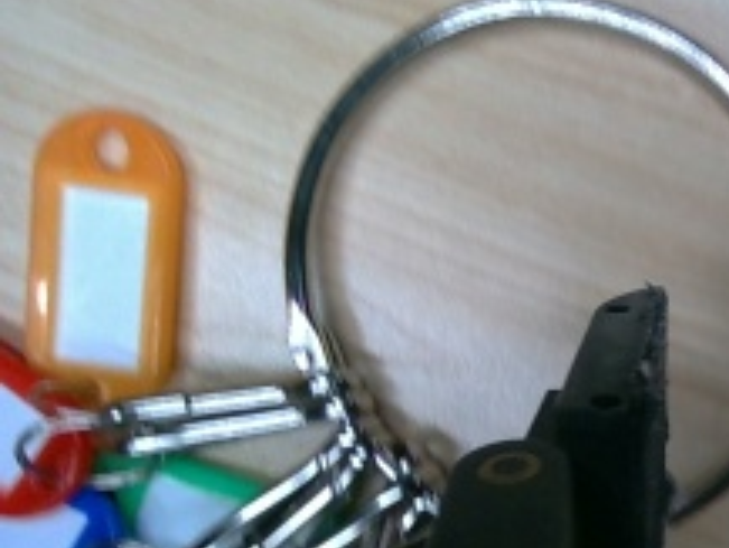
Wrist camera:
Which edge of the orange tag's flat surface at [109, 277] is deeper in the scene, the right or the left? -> Left.
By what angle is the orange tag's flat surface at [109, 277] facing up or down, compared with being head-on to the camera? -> 10 deg down.
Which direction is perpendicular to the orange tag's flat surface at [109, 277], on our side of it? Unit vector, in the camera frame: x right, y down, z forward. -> [-0.38, 0.12, -0.92]
